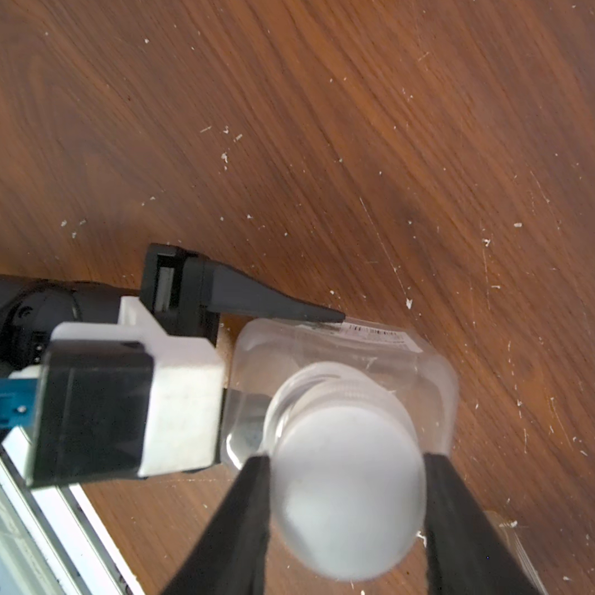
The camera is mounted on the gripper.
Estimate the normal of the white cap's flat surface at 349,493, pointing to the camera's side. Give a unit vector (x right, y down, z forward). x=-0.10, y=-0.01, z=-0.99
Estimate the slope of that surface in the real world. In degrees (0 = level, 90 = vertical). 6°
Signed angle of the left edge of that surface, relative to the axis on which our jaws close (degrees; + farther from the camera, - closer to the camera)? 1
